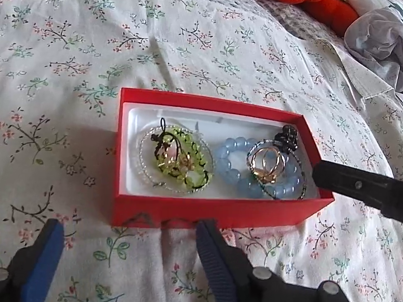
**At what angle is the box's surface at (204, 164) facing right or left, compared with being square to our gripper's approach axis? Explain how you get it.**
Normal (right, down, forward): [0.29, -0.52, -0.81]
Fingers: [-0.28, -0.23, 0.93]
Result: Right by 3°

